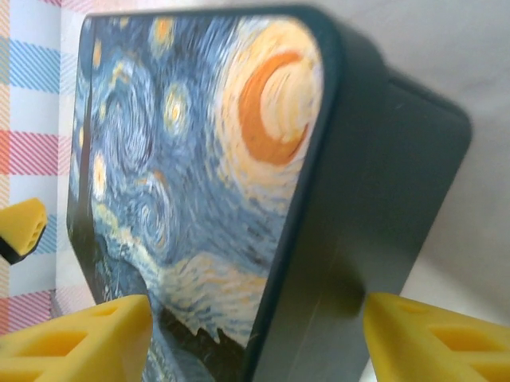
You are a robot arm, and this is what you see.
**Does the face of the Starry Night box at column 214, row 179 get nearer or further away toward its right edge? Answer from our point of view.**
Nearer.

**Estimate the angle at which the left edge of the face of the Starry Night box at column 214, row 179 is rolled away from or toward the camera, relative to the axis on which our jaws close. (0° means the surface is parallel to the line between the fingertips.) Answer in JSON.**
{"direction": "away", "degrees": 47}

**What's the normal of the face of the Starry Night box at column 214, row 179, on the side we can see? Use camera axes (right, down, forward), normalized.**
(-0.73, 0.01, -0.68)

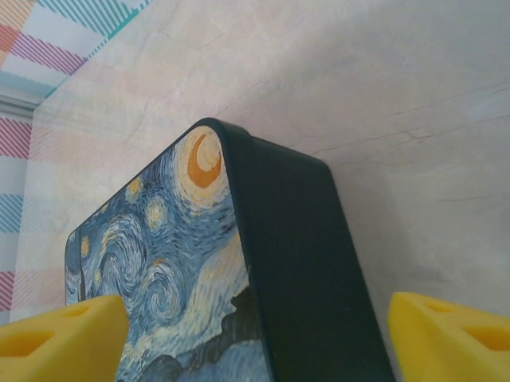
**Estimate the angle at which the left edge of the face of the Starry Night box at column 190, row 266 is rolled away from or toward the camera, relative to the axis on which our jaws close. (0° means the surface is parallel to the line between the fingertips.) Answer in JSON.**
{"direction": "away", "degrees": 42}

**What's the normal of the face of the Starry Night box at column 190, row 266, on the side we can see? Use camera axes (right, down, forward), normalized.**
(-0.67, -0.09, -0.73)

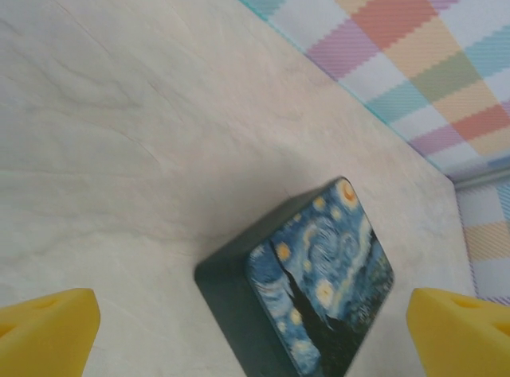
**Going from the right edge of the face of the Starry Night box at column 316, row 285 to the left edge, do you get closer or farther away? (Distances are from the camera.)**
Closer.

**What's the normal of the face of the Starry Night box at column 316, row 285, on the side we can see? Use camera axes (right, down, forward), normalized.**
(0.64, -0.27, -0.72)

